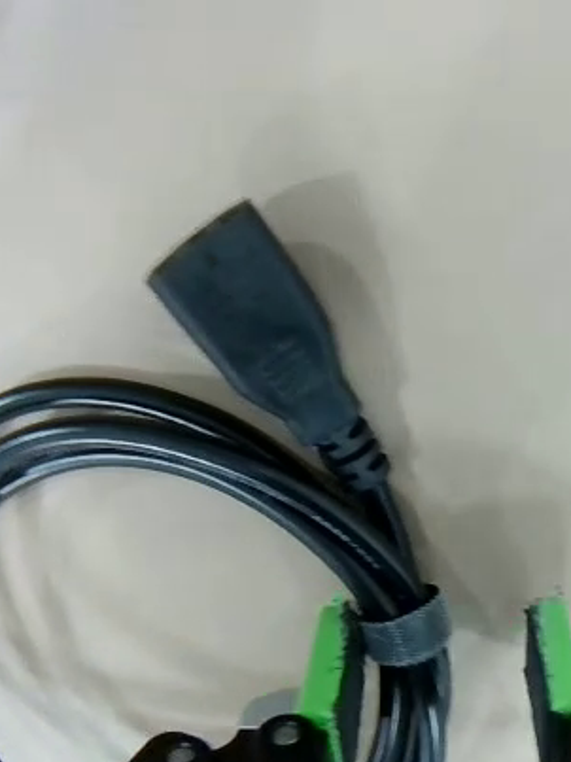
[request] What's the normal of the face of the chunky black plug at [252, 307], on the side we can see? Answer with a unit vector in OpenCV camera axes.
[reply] [0.04, 0.25, -0.97]
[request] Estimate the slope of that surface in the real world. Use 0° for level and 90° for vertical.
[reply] 13°.
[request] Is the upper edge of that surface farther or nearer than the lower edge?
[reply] Nearer.
